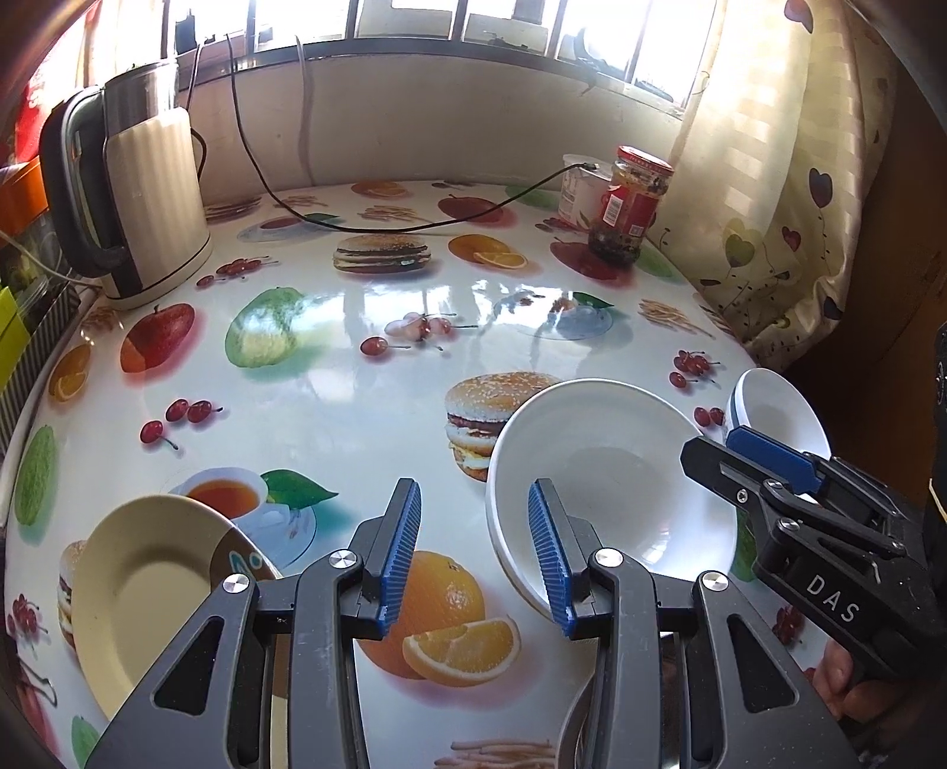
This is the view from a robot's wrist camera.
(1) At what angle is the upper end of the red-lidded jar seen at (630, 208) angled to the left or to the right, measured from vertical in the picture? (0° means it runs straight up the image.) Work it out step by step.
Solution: Ends: upper (650, 154); lower (608, 261)
Result: To the right by 21°.
